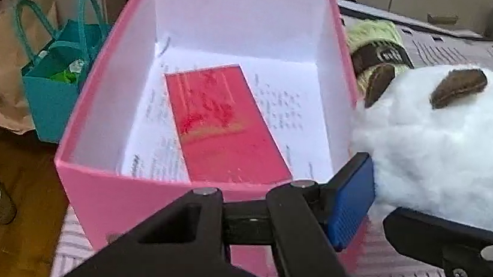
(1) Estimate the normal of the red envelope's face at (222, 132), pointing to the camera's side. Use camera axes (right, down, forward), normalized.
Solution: [0.00, -0.72, -0.69]
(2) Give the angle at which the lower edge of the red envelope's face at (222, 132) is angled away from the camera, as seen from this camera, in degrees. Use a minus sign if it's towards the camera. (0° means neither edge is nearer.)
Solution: -47
